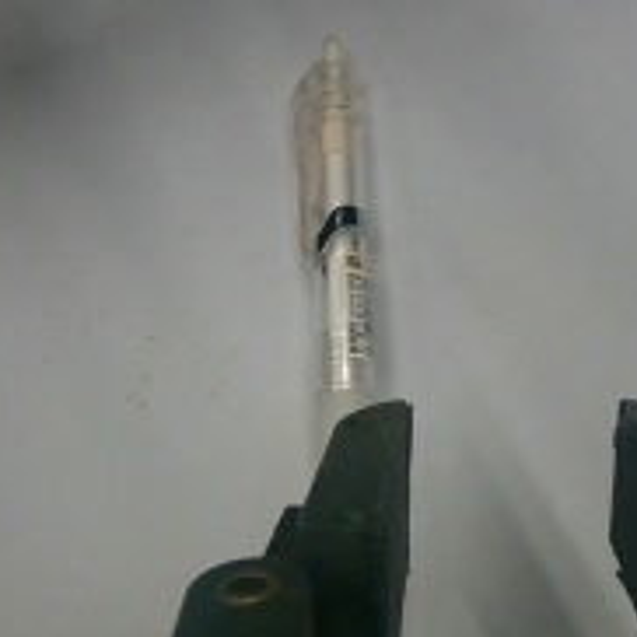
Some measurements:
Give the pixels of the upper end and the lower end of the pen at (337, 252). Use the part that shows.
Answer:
(318, 40) and (354, 443)
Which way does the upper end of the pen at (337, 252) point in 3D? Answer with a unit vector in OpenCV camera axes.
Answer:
x=-0.06, y=-0.87, z=0.50
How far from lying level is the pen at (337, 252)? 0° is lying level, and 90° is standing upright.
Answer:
1°
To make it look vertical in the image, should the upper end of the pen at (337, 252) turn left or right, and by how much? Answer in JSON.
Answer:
{"turn": "right", "degrees": 5}
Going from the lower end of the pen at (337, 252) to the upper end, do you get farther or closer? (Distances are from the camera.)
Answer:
farther
